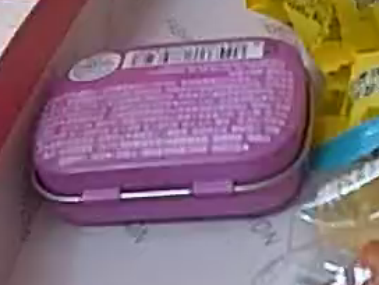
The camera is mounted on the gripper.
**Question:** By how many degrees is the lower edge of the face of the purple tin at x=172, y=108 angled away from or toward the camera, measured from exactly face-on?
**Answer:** Toward by 53°

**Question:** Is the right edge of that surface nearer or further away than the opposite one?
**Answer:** Nearer

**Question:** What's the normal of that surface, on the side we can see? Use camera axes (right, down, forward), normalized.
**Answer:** x=-0.18, y=-0.76, z=-0.62

